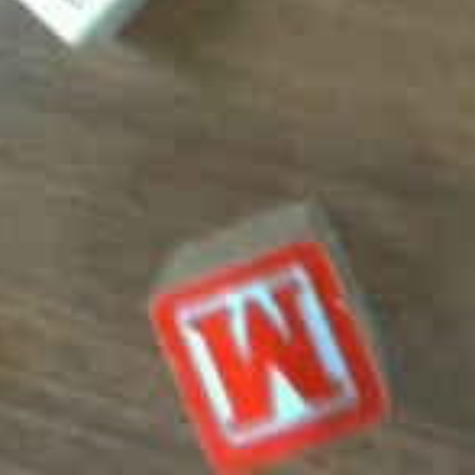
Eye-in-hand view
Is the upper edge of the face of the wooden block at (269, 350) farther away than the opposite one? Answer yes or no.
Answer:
No.
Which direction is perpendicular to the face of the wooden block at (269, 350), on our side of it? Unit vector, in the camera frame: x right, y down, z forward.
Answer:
x=-0.07, y=0.22, z=-0.97
